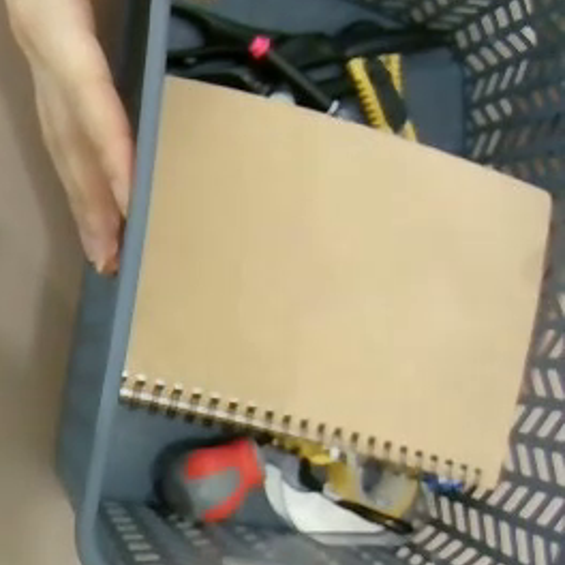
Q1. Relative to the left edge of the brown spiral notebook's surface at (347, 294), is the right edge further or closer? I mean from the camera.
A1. Further.

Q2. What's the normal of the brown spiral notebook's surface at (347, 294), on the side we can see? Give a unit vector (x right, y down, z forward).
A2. (0.35, -0.02, -0.94)

